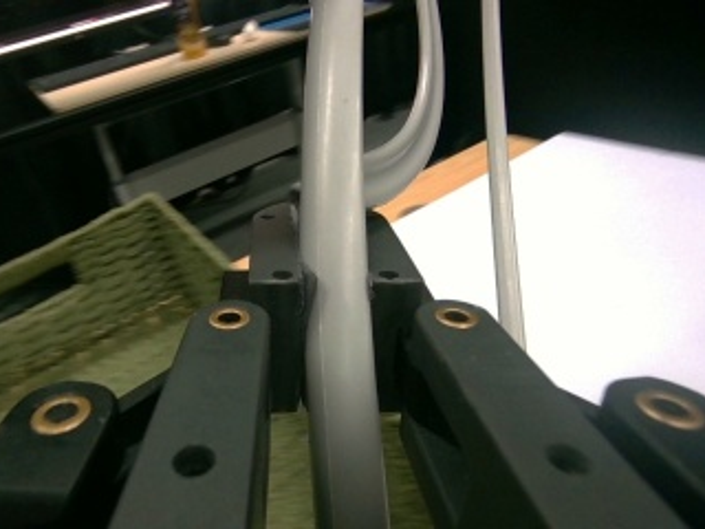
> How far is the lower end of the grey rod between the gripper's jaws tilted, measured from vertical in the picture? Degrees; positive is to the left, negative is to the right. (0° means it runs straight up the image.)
-1
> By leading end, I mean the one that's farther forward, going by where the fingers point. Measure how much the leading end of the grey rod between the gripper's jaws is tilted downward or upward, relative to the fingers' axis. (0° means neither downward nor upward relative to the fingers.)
59 degrees up
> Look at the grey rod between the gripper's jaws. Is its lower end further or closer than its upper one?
closer
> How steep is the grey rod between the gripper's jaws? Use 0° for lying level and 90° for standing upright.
42 degrees
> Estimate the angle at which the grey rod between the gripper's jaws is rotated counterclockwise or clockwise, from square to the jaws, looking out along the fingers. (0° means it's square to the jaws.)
0 degrees
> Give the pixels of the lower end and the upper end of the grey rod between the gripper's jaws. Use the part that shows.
(344, 527) and (333, 0)
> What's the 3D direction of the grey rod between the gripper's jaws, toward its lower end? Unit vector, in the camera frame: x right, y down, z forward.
[0.03, 0.97, -0.23]
